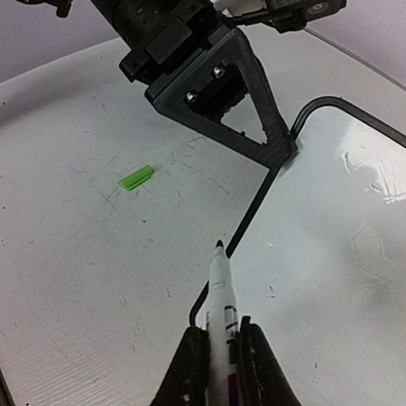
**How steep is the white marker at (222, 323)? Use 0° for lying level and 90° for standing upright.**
29 degrees

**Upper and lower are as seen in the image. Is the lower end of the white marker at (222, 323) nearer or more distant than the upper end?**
nearer

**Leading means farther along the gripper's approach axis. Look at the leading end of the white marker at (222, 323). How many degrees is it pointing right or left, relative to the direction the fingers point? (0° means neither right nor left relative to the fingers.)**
0 degrees

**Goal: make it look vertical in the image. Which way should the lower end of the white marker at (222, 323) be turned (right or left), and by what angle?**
turn it 1 degree left

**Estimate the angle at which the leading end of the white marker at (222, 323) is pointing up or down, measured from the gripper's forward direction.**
7 degrees down

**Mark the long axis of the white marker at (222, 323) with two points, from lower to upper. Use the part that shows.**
(224, 405) and (220, 241)

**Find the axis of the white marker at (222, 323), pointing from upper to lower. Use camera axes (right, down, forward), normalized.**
[-0.04, 0.42, -0.91]

